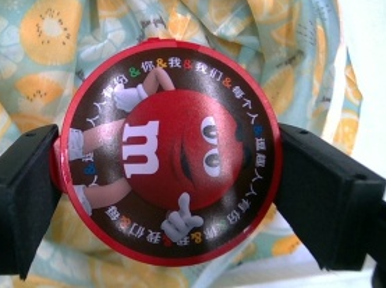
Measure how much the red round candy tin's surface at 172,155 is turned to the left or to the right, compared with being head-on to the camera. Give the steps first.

Normal (right, down, forward): x=0.22, y=0.08, z=-0.97
Result: Right by 9 deg.

